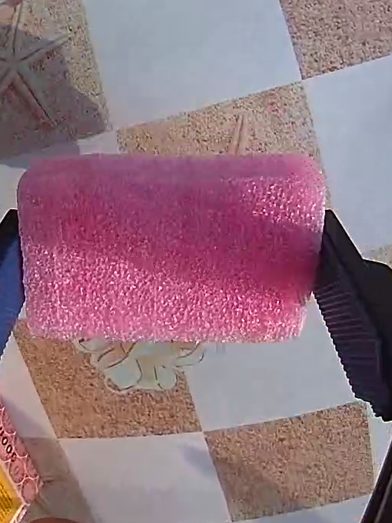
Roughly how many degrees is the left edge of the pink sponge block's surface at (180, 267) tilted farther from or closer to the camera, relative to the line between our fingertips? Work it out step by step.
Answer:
Normal (right, down, forward): (0.04, 0.35, -0.93)
Line between the fingertips: (1.00, -0.01, 0.06)
Result: farther by 1 degree
